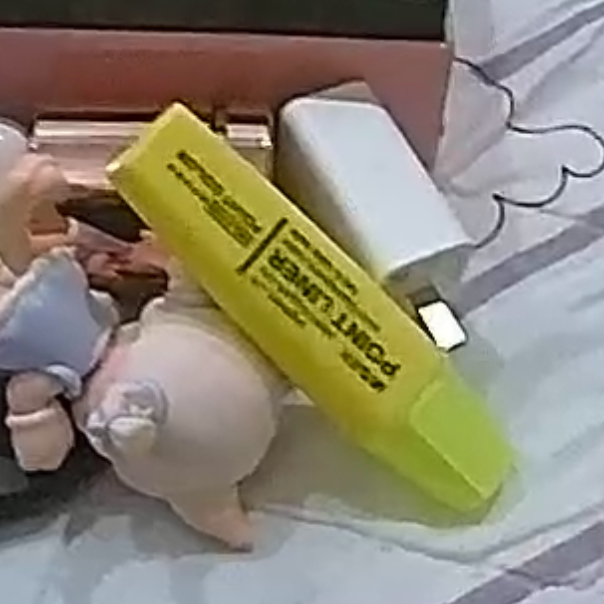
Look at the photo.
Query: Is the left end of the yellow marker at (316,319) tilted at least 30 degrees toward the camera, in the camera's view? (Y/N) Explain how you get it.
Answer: Ends: left (133,141); right (499,495)
Axis, right to left (right, down, forward): [-0.70, -0.68, -0.21]
Result: N
